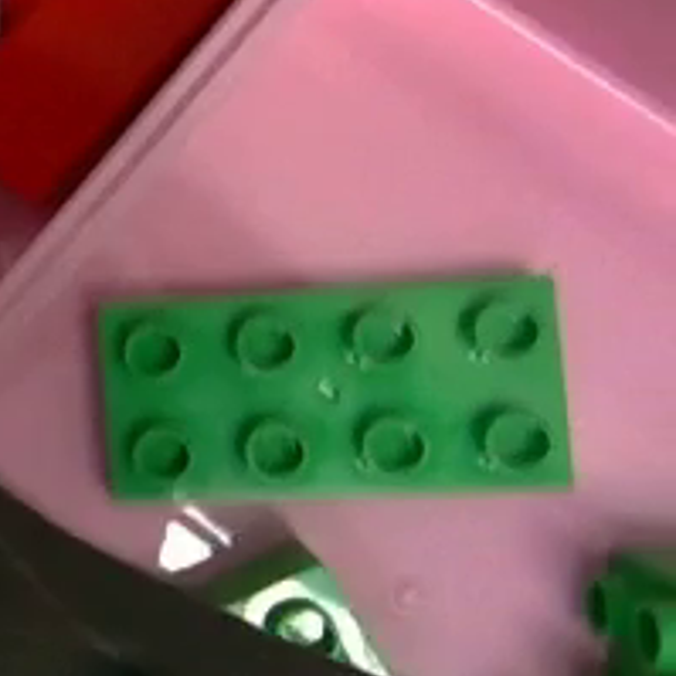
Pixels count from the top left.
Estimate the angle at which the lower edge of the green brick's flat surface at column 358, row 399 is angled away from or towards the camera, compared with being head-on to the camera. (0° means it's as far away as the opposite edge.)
2 deg away from the camera
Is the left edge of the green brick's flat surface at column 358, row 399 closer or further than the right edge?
closer
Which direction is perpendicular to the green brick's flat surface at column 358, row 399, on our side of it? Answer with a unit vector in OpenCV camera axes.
x=0.21, y=0.00, z=-0.98
